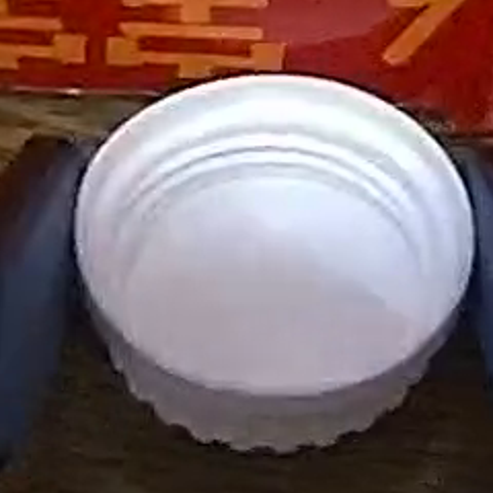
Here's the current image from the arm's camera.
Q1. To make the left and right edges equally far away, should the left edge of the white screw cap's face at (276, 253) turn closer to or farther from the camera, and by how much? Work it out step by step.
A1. Normal (right, down, forward): x=0.00, y=-0.38, z=-0.93
Result: turn it 1° farther from the camera

